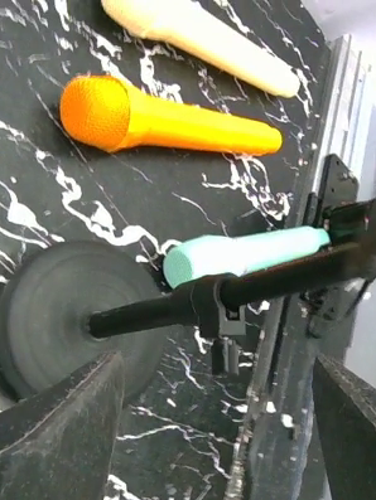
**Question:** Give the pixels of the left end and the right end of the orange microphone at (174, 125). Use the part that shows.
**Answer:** (60, 107) and (281, 143)

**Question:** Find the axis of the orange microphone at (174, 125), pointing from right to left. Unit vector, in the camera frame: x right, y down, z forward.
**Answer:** (-0.65, 0.09, -0.76)

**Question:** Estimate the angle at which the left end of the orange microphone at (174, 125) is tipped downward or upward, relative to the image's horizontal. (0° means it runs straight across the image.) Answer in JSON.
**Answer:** {"direction": "up", "degrees": 9}

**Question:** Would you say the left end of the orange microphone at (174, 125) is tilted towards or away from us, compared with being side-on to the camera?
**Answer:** towards

